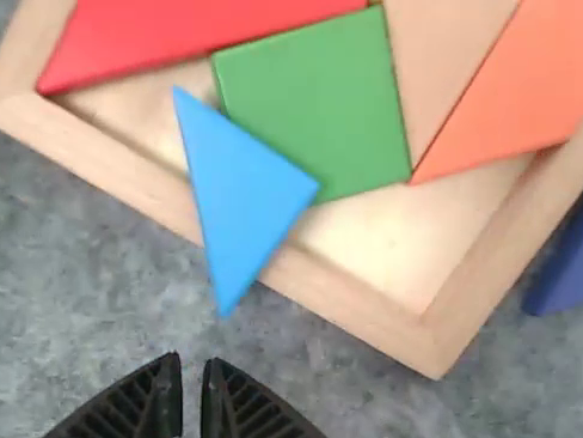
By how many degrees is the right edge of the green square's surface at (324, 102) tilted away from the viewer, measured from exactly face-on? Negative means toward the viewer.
14
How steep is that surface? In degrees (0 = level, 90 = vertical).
0°.
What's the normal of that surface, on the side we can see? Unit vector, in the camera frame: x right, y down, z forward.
(0.20, 0.12, -0.97)
